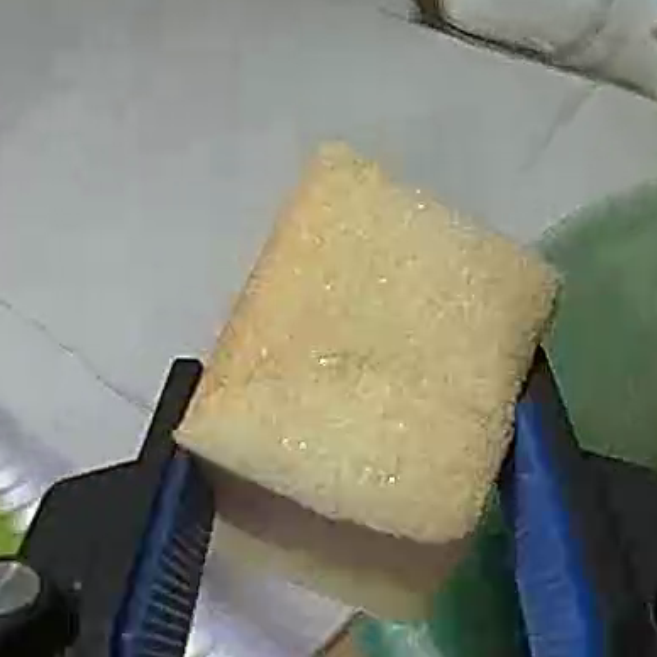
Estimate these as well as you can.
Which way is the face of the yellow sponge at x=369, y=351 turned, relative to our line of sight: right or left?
Right
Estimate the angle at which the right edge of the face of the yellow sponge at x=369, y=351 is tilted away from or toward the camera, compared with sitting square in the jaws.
Away from the camera by 8°
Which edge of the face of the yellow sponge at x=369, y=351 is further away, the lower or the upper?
The upper edge
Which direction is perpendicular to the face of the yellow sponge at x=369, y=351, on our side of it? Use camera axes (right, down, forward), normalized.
(0.12, -0.41, -0.90)
